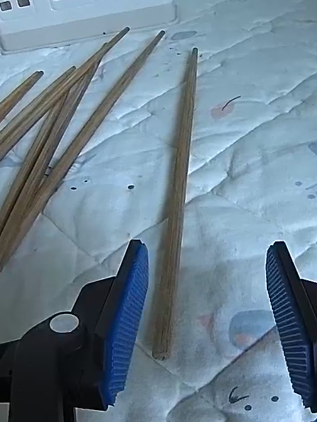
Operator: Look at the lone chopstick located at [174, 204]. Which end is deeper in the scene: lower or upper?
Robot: Upper
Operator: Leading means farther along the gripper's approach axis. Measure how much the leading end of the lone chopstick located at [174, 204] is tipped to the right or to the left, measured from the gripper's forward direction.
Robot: Right by 2°
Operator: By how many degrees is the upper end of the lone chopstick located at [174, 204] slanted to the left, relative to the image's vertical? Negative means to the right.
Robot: -6
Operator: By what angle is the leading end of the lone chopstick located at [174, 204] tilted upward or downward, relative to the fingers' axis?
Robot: Up by 27°
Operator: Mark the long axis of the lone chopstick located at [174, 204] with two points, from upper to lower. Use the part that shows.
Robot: [193, 47] and [158, 360]
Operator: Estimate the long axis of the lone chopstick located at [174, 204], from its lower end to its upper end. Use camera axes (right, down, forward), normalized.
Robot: (0.11, -0.77, 0.63)
